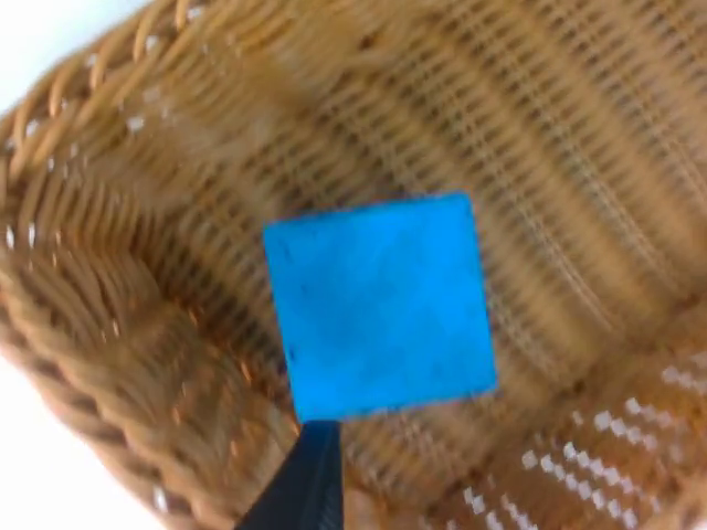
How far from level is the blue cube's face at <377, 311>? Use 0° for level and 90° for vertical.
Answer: 1°
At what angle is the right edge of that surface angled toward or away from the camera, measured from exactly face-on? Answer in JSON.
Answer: {"direction": "away", "degrees": 5}
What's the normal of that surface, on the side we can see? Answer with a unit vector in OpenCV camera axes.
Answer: [0.06, 0.03, -1.00]
